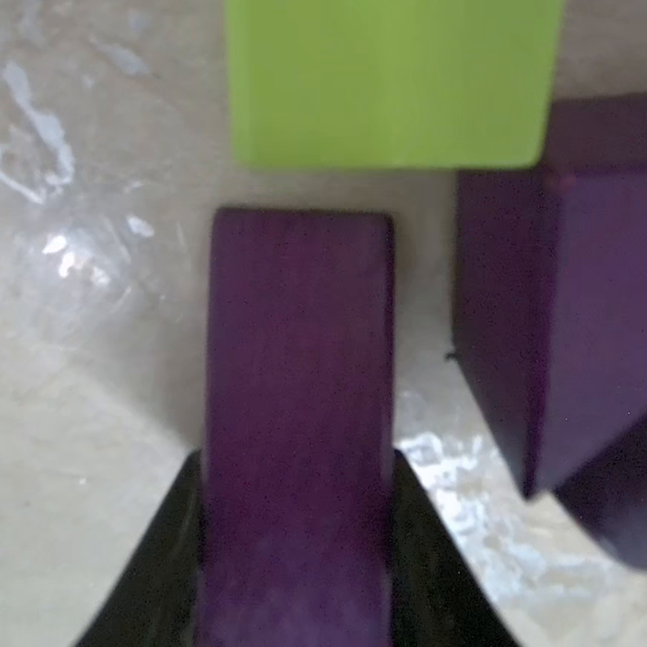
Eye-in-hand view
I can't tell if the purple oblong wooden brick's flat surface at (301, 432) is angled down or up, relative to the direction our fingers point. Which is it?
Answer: up
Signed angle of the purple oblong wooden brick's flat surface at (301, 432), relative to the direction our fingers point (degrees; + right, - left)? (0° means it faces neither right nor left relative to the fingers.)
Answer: -2
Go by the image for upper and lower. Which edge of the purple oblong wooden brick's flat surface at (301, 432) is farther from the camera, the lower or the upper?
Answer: lower
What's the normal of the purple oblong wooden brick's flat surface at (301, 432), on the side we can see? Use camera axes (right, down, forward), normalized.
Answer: x=0.02, y=0.19, z=-0.98
